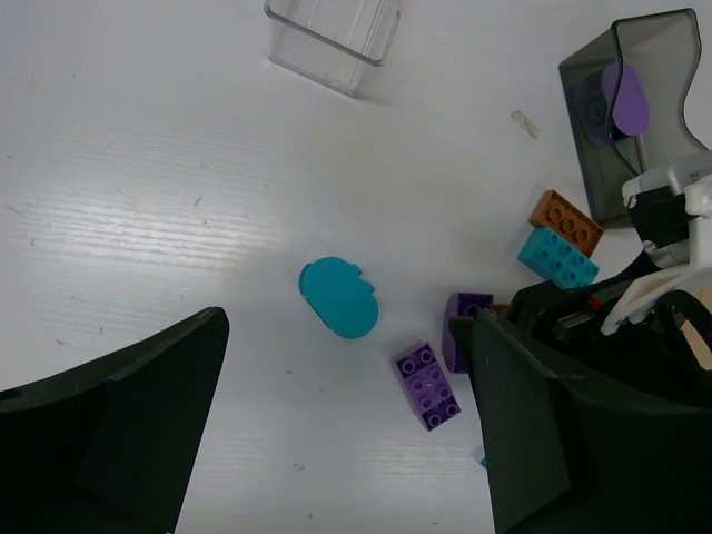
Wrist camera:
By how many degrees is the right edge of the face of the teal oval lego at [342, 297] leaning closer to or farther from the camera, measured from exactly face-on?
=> farther by 12°
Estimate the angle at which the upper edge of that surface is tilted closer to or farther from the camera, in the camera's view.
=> closer by 4°
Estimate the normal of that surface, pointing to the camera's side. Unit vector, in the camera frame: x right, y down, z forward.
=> (0.24, 0.01, -0.97)
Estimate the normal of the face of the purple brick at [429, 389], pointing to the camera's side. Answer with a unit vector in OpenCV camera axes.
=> (0.19, -0.03, -0.98)
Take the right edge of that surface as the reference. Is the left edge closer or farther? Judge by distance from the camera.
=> closer
